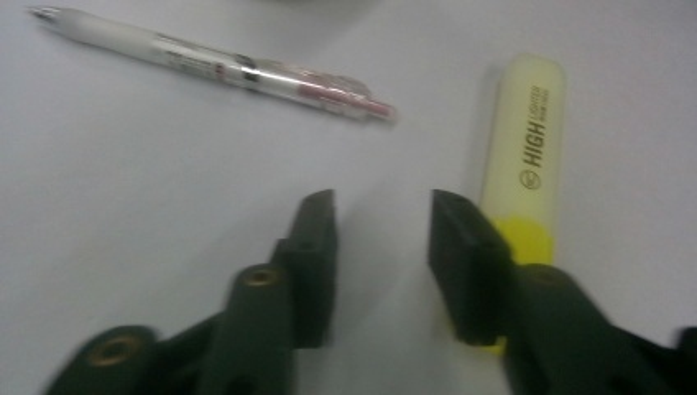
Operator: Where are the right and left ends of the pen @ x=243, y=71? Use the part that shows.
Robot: x=397, y=112 and x=28, y=14
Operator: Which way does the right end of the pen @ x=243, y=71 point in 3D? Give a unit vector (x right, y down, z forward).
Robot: [0.97, 0.26, 0.00]
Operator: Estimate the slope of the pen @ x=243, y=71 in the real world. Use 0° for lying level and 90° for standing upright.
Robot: 0°
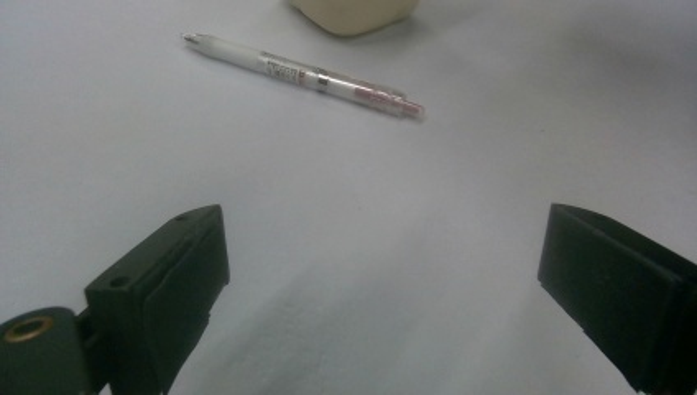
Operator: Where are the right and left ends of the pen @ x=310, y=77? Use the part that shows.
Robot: x=424, y=112 and x=182, y=38
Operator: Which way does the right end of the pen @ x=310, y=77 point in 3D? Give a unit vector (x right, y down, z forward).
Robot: [0.93, 0.33, -0.14]
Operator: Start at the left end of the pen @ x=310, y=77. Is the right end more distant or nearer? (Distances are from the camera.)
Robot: nearer
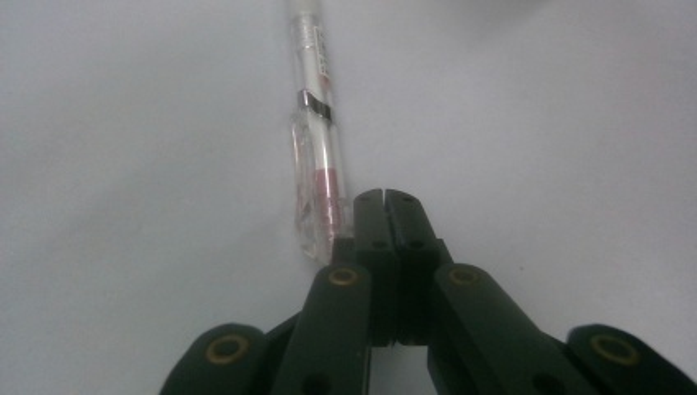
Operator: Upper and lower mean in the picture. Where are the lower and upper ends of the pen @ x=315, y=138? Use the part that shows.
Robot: x=323, y=262 and x=307, y=0
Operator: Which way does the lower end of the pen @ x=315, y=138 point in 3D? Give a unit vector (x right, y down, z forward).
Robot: [0.08, 0.95, -0.31]
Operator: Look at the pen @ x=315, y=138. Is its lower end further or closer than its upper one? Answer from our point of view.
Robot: closer
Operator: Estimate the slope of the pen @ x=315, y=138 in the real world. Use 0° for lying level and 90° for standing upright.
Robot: 1°
